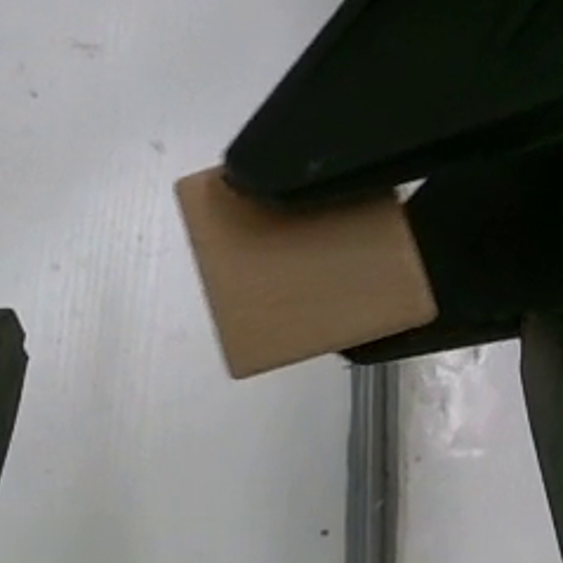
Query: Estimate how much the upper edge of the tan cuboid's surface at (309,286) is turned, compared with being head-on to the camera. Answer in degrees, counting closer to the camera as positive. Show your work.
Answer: Normal (right, down, forward): x=-0.13, y=0.00, z=-0.99
Result: 0
